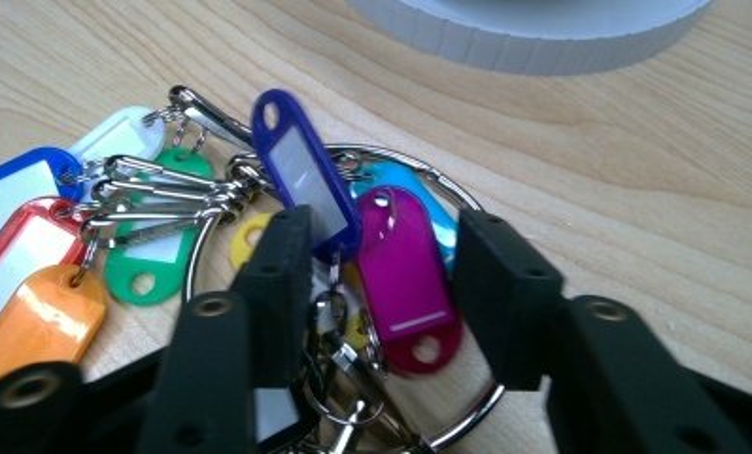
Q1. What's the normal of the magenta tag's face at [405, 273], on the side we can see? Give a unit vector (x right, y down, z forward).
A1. (0.09, -0.33, -0.94)

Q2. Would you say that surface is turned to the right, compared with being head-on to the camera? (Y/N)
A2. Y

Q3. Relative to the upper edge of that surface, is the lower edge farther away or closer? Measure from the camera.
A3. Closer

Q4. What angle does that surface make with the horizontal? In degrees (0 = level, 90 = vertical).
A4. 6 deg

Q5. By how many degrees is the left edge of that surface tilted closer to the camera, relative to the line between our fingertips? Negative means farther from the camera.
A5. 1

